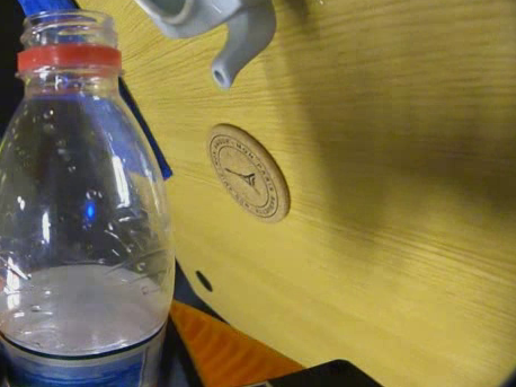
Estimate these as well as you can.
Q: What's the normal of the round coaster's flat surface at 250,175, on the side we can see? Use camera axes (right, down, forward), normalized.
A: x=-0.69, y=0.57, z=-0.45
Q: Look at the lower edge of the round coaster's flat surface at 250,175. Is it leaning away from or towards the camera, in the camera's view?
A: Away from the camera
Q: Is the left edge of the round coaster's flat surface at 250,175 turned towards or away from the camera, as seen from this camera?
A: Away from the camera
